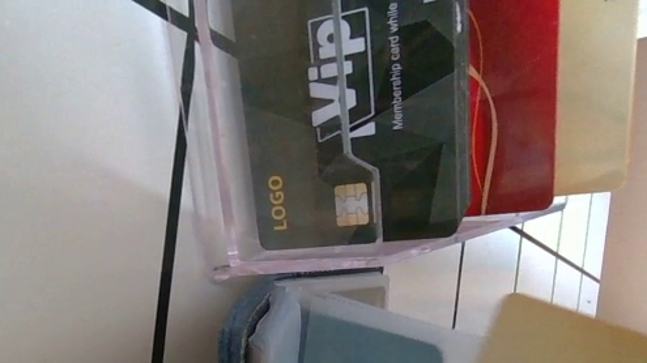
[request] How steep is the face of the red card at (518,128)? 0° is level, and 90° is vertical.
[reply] 56°
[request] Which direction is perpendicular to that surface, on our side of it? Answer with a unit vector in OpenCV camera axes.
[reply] x=-0.01, y=0.04, z=-1.00
